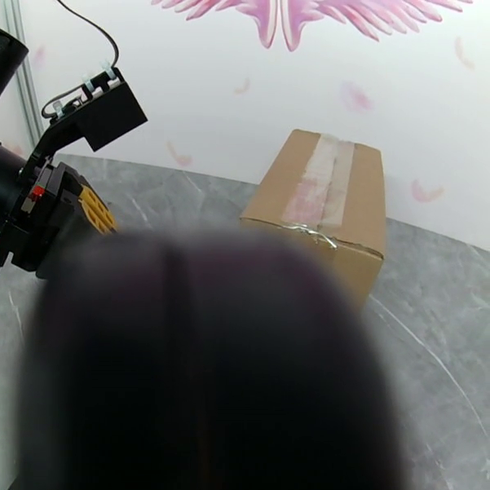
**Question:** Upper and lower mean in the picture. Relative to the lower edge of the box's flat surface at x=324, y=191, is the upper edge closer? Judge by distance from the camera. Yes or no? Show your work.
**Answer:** Normal (right, down, forward): (0.05, -0.77, -0.63)
Result: No.

